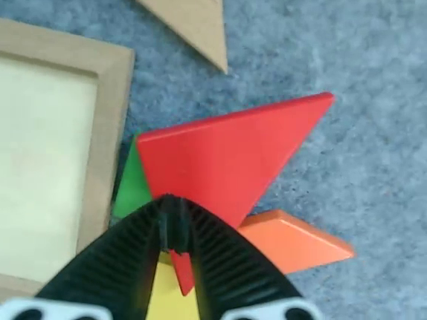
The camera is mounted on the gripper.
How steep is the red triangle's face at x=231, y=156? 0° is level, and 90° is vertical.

2°

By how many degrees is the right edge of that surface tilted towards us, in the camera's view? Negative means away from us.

-5

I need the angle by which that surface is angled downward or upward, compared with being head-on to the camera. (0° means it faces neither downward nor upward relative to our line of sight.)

down by 23°

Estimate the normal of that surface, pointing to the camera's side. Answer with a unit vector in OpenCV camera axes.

[0.03, 0.40, -0.92]

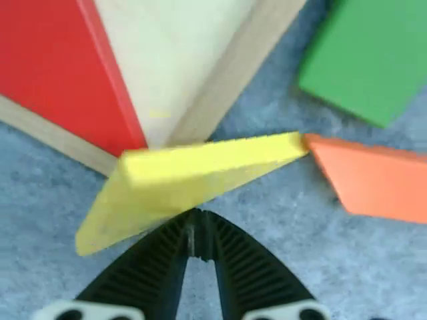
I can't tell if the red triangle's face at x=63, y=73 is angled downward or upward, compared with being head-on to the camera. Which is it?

down

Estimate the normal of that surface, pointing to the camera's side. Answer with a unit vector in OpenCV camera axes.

[-0.06, 0.52, -0.85]

